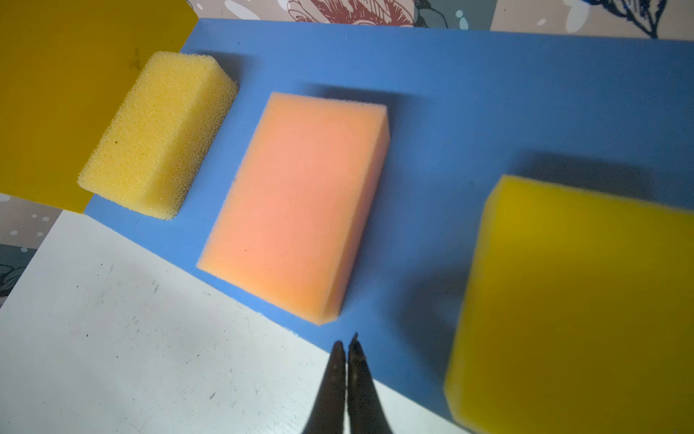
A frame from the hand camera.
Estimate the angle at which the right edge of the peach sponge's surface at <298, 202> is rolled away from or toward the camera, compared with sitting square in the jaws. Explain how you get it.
Normal (right, down, forward): x=-0.25, y=-0.28, z=-0.93
Line between the fingertips: x=1.00, y=0.00, z=0.01
Result: 15 degrees toward the camera.
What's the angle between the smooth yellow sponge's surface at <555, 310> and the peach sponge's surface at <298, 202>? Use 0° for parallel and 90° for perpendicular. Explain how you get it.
Normal (right, down, forward): x=-0.28, y=-0.28, z=-0.92
Other normal: x=-0.25, y=-0.28, z=-0.93
Result: 2 degrees.
